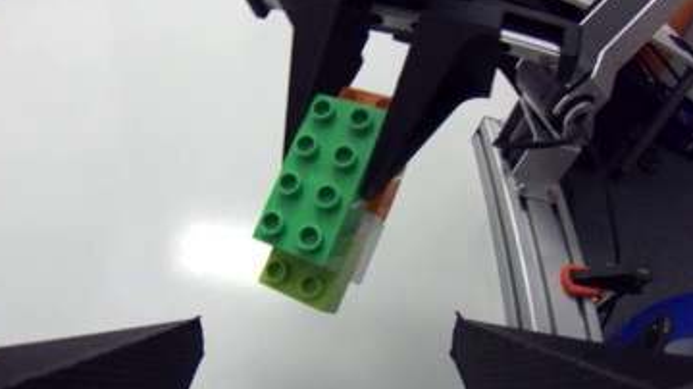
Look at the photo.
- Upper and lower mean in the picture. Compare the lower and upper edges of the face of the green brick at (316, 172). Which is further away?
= upper
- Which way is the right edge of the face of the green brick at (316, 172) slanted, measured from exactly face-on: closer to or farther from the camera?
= closer
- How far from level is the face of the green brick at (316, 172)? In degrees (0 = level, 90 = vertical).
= 32°
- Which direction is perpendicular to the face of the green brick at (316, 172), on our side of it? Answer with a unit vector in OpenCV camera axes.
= [-0.17, -0.28, -0.94]
